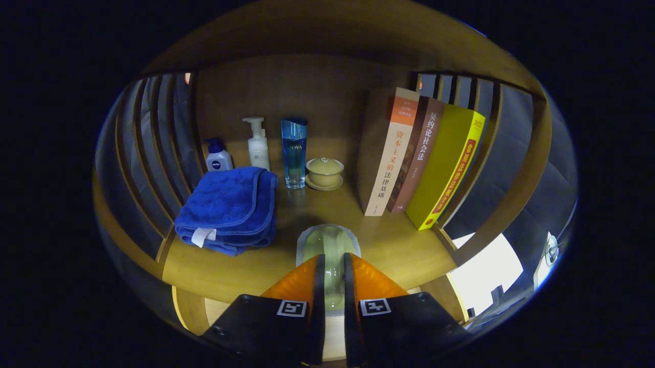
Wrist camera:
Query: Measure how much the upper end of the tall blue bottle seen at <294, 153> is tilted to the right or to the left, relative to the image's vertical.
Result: 0 degrees
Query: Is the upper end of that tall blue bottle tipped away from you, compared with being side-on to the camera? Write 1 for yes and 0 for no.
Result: 0
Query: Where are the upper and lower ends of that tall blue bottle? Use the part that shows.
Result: <295, 118> and <295, 189>
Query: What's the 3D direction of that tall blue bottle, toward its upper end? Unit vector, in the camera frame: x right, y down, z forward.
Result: x=0.10, y=-0.78, z=-0.61
